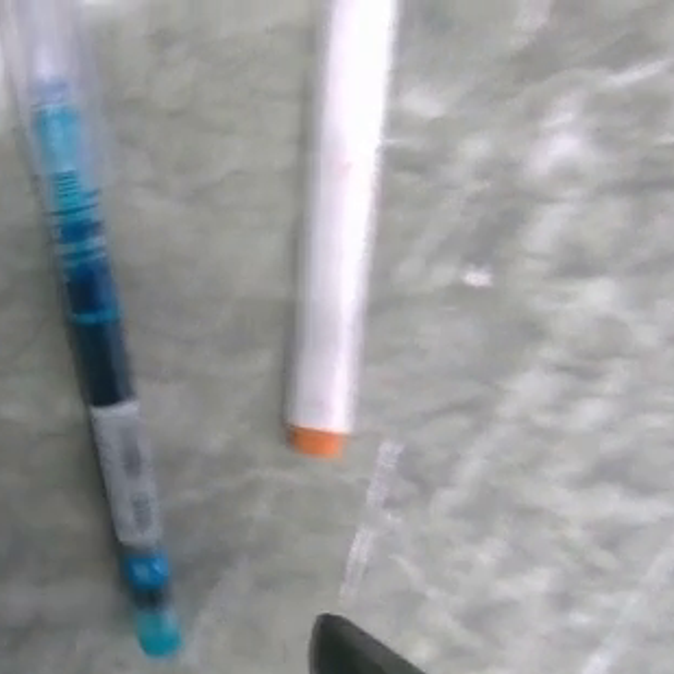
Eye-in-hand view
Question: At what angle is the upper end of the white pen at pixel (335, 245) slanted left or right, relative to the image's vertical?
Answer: 5 degrees right

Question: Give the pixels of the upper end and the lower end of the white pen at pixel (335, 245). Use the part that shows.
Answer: (355, 0) and (318, 457)

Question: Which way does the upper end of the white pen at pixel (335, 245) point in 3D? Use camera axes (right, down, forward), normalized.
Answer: (0.06, -0.99, -0.14)

